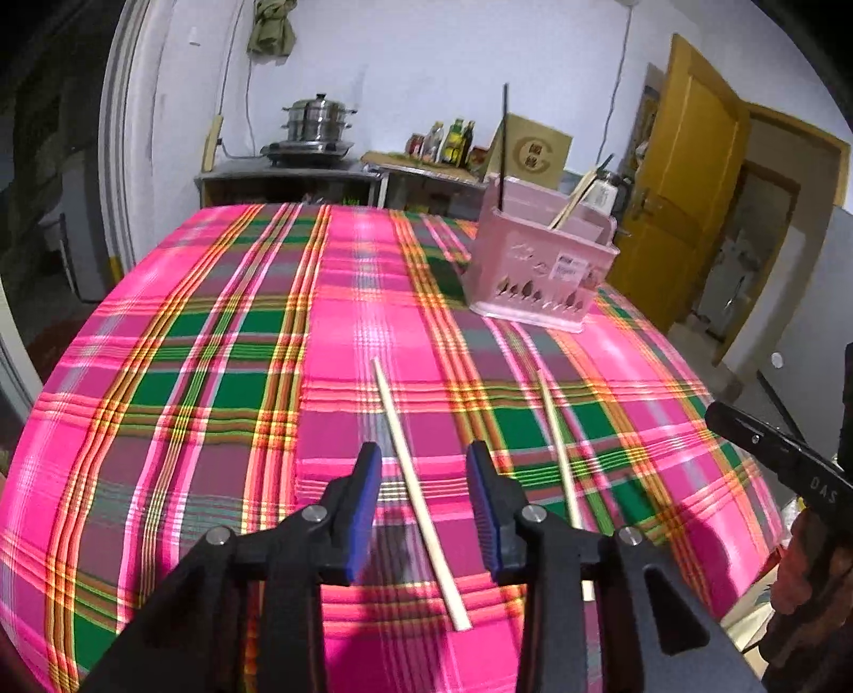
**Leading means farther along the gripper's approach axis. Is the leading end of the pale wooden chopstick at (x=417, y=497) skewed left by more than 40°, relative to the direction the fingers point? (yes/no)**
No.

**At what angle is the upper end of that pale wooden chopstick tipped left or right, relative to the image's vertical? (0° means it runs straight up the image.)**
18° left.

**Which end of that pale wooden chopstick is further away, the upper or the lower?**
Upper.

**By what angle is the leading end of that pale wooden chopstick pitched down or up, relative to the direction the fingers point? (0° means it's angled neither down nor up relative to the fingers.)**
29° up.

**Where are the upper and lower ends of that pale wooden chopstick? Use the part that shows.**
(x=375, y=358) and (x=464, y=631)

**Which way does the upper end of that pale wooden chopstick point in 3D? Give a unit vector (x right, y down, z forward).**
x=-0.30, y=-0.63, z=0.72

